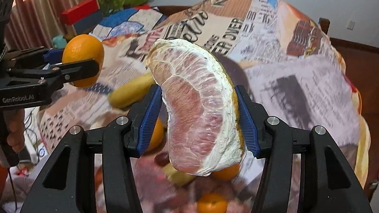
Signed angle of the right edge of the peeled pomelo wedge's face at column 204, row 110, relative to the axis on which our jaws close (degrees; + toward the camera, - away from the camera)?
18
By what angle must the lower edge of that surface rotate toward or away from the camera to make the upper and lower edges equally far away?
Turn it away from the camera by 8 degrees.
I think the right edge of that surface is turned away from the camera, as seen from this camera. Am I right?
No.
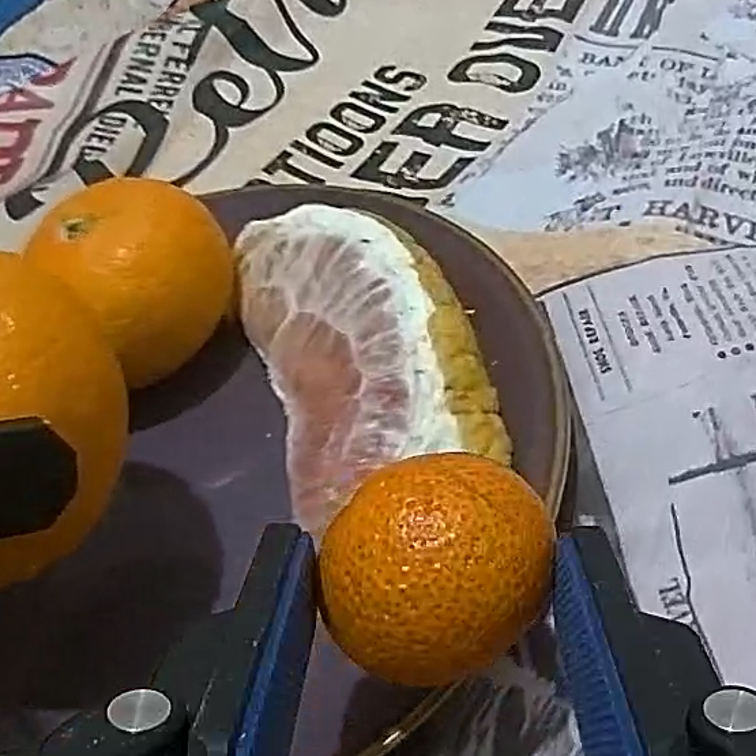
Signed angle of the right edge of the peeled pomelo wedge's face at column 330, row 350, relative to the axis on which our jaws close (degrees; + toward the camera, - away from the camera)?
37
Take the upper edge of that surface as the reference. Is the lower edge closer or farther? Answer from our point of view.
Closer.
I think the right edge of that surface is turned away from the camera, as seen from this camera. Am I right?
No.
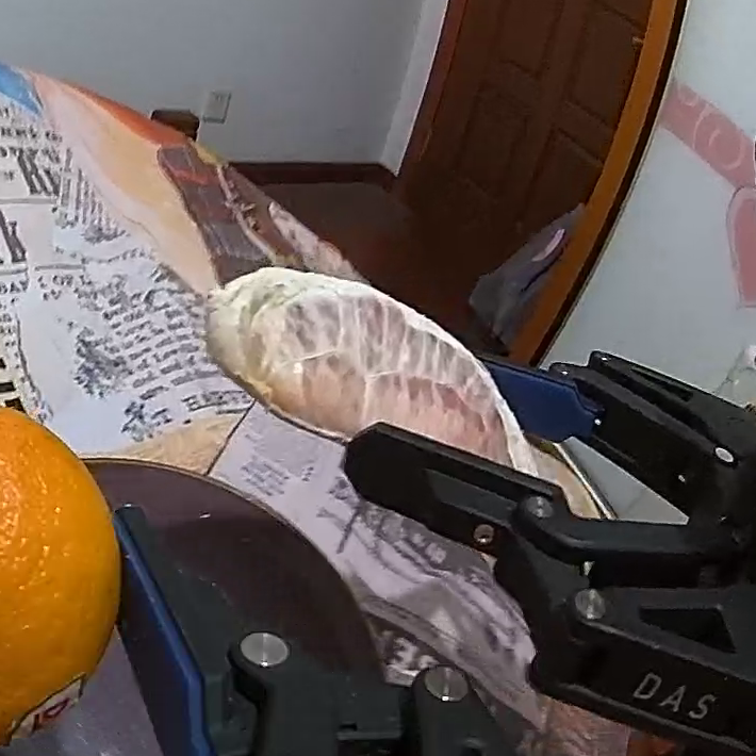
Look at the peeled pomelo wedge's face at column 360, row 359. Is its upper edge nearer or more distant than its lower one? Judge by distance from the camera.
More distant.
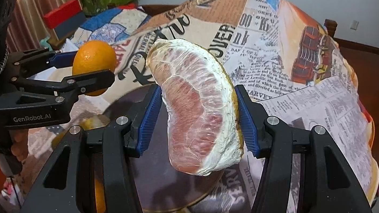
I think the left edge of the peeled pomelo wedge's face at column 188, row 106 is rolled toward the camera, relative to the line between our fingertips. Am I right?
No.
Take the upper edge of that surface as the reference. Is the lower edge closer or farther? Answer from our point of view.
Closer.
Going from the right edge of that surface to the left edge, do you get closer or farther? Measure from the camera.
Farther.
